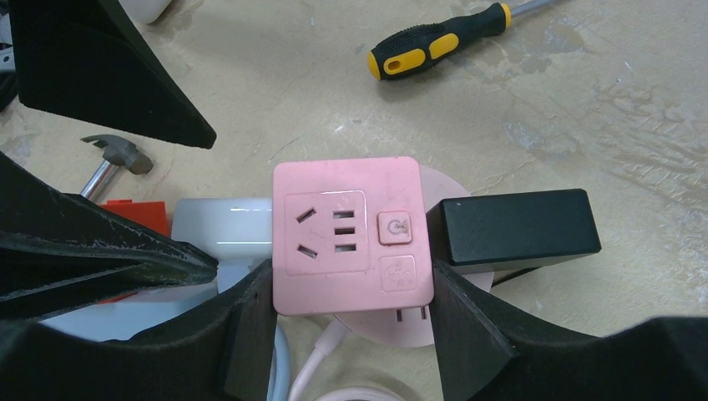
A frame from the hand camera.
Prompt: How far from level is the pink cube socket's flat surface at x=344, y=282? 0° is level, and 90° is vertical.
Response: 13 degrees.

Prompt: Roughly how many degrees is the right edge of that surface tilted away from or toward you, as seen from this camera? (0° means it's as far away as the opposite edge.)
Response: 1 degree toward me.

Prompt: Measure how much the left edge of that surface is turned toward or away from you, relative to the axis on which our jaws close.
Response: 1 degree toward me.

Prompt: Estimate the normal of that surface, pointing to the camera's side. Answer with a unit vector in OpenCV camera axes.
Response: x=0.00, y=-0.30, z=-0.95

